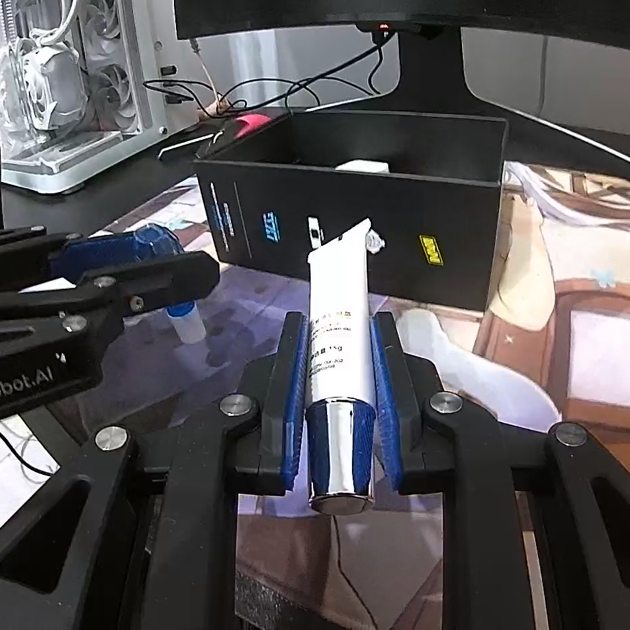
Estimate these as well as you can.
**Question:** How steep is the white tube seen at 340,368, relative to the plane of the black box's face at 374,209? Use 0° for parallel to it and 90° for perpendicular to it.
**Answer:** 66°

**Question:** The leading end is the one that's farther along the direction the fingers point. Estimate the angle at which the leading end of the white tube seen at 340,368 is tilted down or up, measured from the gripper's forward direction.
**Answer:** 17° up

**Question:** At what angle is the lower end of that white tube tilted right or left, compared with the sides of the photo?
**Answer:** 1° right

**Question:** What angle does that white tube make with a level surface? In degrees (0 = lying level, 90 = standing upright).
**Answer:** 3°

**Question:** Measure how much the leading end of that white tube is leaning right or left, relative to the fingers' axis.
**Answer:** 0°

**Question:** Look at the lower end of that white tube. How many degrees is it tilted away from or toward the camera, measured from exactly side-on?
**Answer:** 45° toward the camera

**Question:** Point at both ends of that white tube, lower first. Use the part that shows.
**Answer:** 342,514 and 337,220

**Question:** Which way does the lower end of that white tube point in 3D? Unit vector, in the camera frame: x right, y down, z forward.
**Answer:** (-0.04, 0.70, -0.71)

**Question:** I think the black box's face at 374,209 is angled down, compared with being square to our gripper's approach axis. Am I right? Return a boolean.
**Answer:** true

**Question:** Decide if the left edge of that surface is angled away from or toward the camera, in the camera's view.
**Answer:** away from the camera

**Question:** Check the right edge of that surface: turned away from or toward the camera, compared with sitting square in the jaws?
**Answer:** toward the camera

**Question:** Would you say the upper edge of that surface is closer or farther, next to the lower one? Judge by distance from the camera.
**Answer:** closer

